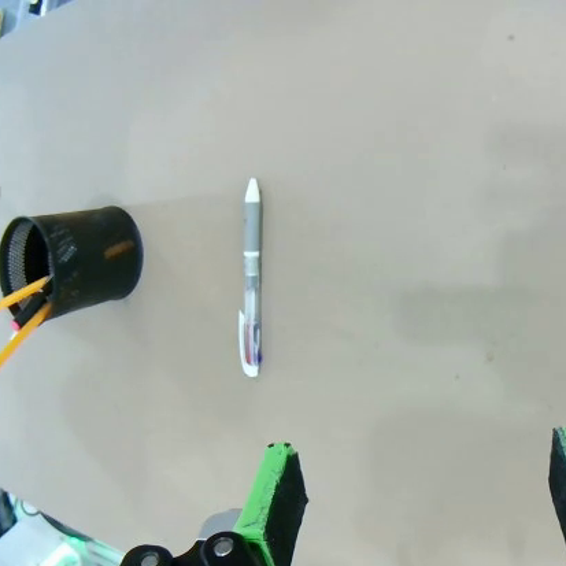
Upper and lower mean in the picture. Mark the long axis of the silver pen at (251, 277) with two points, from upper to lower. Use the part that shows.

(255, 178) and (250, 376)

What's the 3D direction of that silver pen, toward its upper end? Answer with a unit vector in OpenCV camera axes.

x=0.03, y=-0.98, z=-0.20

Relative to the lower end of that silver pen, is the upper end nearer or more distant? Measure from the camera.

nearer

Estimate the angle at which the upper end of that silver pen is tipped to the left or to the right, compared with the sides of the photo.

to the right by 2°

